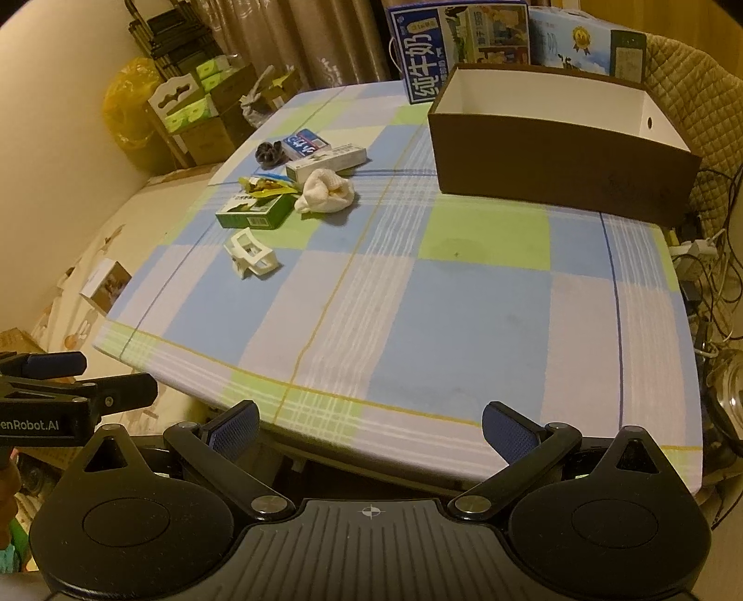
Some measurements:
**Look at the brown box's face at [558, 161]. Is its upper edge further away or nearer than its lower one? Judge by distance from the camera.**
Nearer

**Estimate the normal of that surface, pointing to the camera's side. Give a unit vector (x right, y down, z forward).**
x=-0.32, y=0.80, z=-0.50

